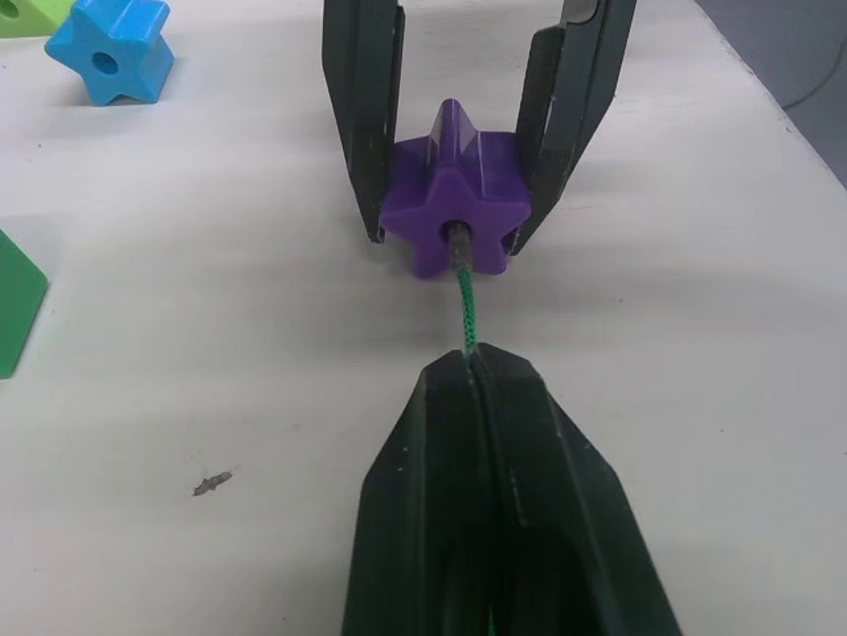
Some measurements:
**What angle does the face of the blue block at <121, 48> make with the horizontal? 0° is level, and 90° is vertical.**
81°

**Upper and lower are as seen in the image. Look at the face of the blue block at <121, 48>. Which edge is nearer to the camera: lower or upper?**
upper

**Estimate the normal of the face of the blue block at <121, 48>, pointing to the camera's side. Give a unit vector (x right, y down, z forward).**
x=0.06, y=0.71, z=-0.71

